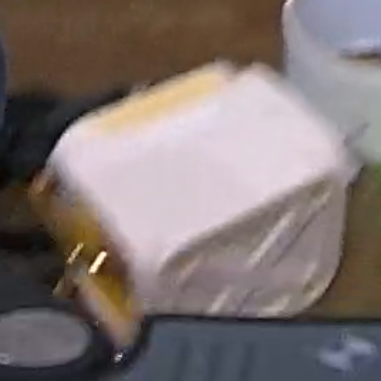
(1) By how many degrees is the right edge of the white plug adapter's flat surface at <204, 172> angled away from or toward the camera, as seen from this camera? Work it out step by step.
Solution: Normal (right, down, forward): x=-0.01, y=-0.69, z=-0.73
Result: 0 degrees
